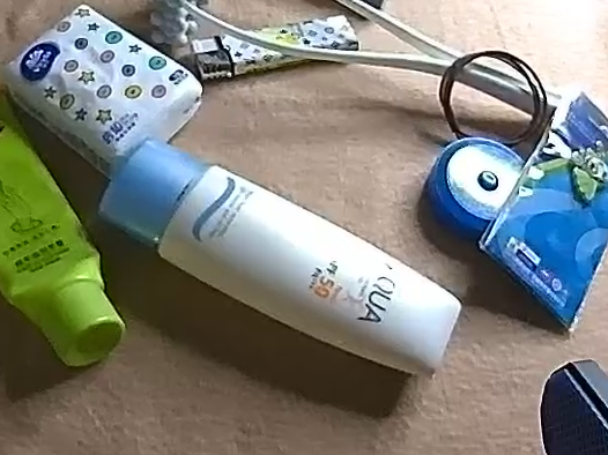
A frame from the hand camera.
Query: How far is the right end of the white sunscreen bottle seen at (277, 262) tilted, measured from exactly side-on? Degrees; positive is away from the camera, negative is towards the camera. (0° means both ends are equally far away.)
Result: -4
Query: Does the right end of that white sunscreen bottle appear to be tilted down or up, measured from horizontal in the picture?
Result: down
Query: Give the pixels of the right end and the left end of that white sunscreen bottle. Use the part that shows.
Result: (446, 352) and (109, 168)
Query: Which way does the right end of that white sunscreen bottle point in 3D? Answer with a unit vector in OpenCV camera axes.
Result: [0.88, 0.47, -0.06]
